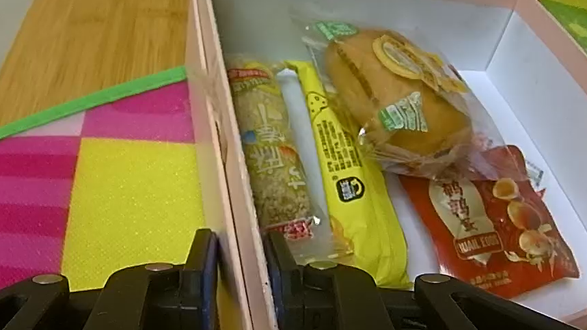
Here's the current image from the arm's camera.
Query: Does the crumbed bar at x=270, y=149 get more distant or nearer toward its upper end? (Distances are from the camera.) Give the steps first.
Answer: Ends: upper x=248, y=55; lower x=290, y=243
Axis, lower to upper (right, down, forward): (-0.20, -0.77, 0.61)
Result: More distant
